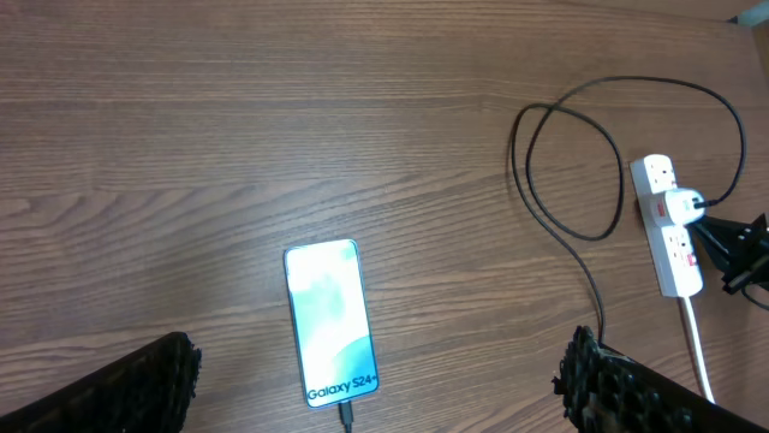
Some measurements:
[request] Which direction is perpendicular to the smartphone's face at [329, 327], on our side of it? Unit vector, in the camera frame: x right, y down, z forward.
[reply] (0.30, -0.16, -0.94)
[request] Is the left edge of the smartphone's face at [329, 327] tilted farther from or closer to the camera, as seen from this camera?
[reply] closer to the camera
